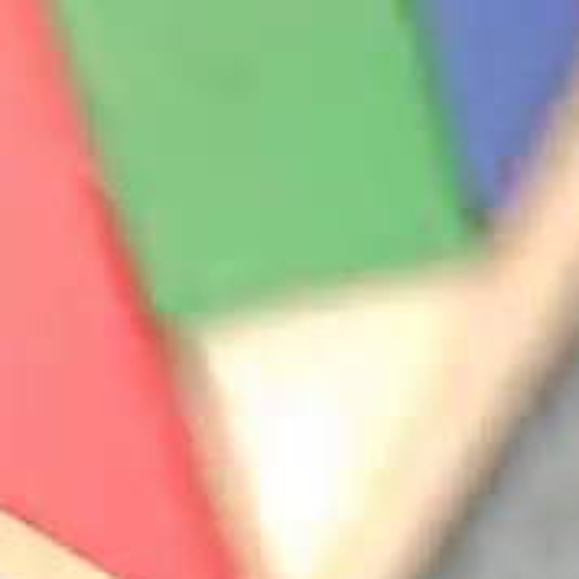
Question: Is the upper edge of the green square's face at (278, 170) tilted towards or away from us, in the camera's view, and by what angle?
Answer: 2 degrees towards us

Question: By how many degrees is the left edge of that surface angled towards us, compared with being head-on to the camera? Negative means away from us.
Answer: -5

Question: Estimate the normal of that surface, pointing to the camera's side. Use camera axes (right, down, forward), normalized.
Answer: x=-0.08, y=0.10, z=-0.99

